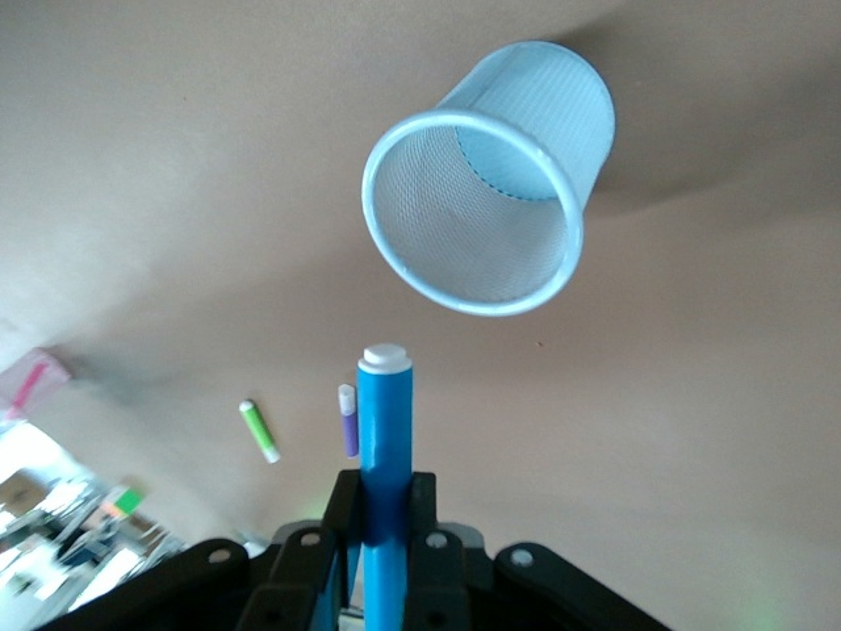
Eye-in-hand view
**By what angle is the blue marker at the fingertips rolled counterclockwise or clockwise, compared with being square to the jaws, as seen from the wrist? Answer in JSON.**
{"direction": "CW", "degrees": 1}

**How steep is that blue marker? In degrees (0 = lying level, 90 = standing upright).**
32°

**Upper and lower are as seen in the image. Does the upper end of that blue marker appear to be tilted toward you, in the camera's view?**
Yes

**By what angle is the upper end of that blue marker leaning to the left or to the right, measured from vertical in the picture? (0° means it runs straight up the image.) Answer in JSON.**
{"direction": "none", "degrees": 0}

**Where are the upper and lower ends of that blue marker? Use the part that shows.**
x=383, y=345 and x=384, y=630

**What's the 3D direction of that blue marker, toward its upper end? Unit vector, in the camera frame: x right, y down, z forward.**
(0.01, -0.98, -0.18)

